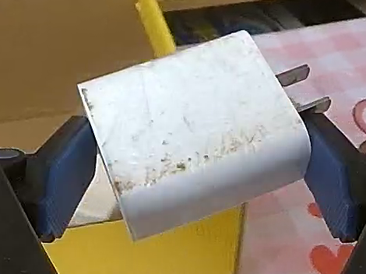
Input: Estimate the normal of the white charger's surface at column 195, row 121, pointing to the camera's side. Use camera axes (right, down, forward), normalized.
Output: x=-0.06, y=-0.51, z=-0.86
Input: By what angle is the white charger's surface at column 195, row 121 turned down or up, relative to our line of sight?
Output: 32° up
